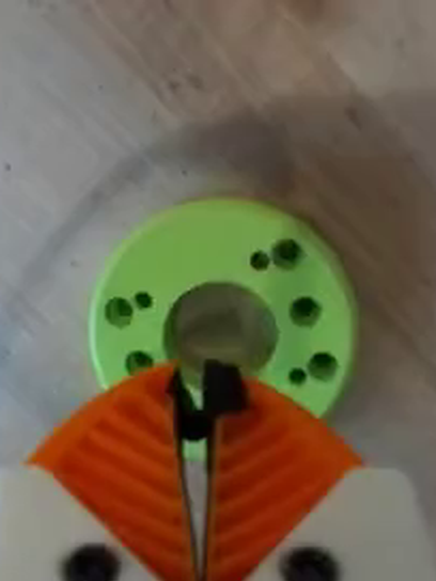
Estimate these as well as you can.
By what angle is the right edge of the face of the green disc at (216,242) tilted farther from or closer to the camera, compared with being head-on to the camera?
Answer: Closer to the camera by 3°
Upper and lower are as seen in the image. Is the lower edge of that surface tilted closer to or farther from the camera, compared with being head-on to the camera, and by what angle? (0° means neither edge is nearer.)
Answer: Farther from the camera by 3°
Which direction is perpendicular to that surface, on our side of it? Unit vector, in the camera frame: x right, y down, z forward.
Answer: x=-0.06, y=0.11, z=-0.99
